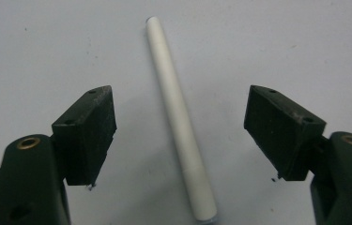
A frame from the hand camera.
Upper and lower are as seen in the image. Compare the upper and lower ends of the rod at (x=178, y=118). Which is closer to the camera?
Lower.
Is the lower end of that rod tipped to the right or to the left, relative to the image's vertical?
Right.
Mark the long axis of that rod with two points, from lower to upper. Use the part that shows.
(x=208, y=224) and (x=150, y=17)
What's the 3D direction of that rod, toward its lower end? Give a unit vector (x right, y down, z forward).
x=0.25, y=0.90, z=-0.36
